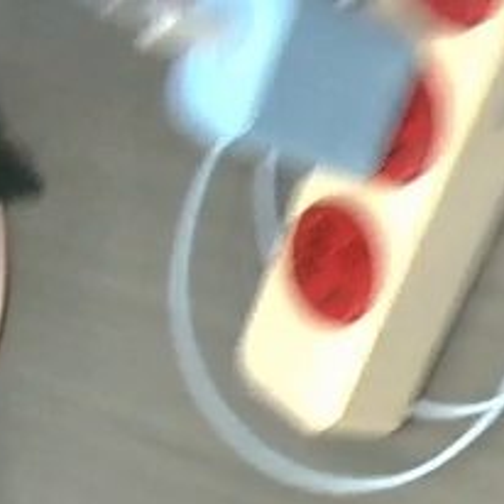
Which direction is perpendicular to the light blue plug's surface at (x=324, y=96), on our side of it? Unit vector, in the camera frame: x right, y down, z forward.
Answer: [0.52, 0.40, -0.76]
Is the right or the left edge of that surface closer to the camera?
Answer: The left edge.
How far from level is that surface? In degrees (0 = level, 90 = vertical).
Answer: 87°.
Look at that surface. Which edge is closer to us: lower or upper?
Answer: The upper edge.
